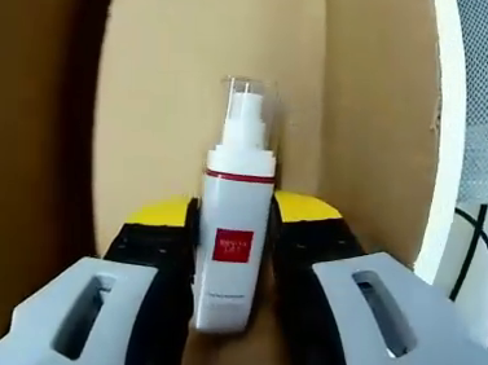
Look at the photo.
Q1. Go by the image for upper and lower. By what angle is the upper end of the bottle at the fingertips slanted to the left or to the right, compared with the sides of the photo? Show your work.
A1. Ends: upper (250, 79); lower (220, 334)
Result: 7 degrees to the right

